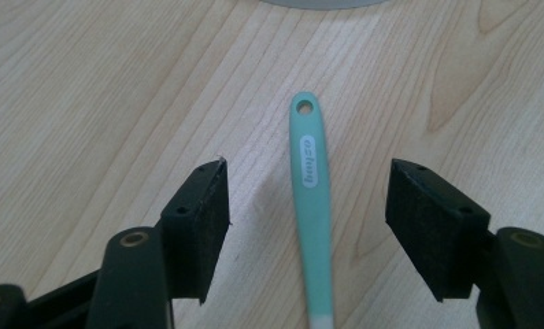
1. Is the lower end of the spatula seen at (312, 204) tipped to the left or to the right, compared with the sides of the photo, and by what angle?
4° right.
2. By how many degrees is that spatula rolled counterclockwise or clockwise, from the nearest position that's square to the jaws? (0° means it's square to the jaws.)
4° CCW.
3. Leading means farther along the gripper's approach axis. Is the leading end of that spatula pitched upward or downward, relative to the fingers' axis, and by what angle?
69° up.
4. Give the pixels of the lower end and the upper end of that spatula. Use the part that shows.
(322, 328) and (303, 92)
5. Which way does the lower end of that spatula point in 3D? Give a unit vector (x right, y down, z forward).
(0.07, 1.00, -0.07)
